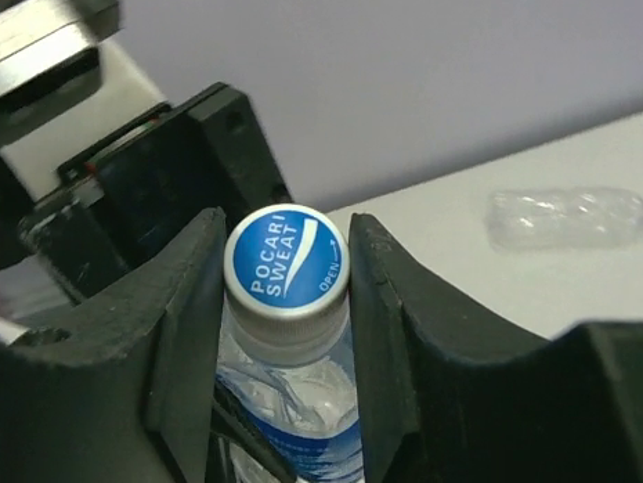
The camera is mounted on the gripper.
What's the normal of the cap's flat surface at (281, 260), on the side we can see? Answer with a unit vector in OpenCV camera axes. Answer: (-0.11, -0.31, -0.95)
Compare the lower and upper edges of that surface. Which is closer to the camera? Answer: lower
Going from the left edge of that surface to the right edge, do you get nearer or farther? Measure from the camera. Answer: nearer
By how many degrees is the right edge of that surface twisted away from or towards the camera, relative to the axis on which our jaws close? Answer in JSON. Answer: {"direction": "towards", "degrees": 9}
